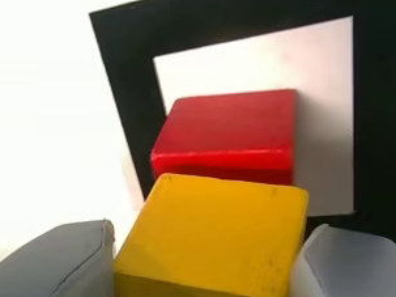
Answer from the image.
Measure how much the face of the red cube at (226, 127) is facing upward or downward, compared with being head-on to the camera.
66 degrees up.
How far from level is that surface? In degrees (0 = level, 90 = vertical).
88 degrees.
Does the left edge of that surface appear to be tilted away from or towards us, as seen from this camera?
Away.
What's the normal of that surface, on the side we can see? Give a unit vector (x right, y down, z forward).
x=-0.11, y=-0.89, z=-0.43
